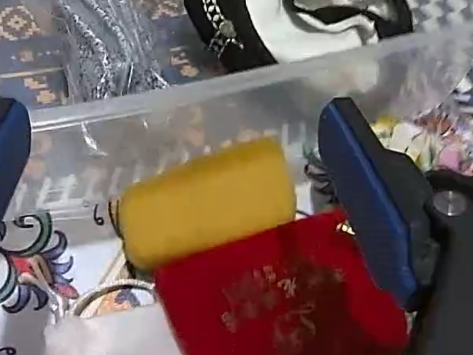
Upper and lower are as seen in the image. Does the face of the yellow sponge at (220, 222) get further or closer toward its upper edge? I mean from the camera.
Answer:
further
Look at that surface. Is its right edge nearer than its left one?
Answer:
nope
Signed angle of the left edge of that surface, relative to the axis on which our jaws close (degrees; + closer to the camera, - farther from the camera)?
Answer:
6
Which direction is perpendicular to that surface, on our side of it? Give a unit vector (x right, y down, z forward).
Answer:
(0.21, -0.36, -0.91)
